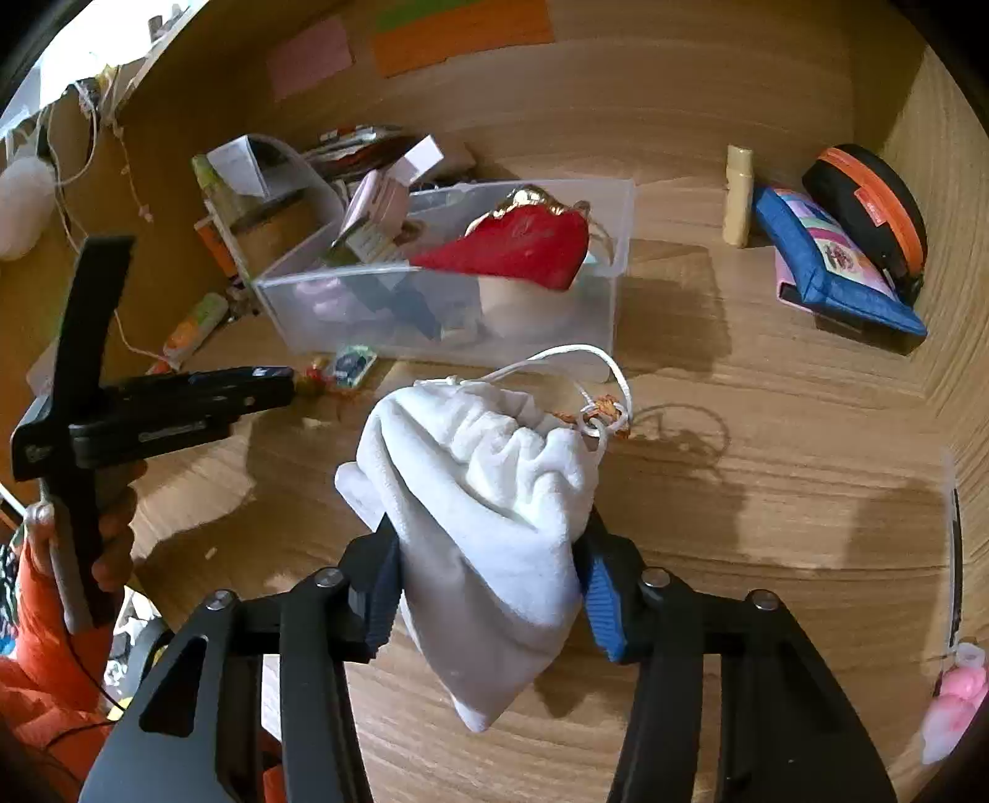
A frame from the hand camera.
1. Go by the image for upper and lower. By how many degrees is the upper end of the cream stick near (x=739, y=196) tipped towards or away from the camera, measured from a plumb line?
towards the camera by 2°
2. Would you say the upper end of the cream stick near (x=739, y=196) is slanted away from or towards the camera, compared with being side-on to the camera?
towards the camera
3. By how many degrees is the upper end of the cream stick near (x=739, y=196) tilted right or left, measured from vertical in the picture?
right by 3°
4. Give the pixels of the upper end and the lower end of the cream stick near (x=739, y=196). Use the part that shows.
(x=740, y=146) and (x=734, y=247)
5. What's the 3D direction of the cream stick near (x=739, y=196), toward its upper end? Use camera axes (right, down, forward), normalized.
[-0.21, -0.67, -0.72]
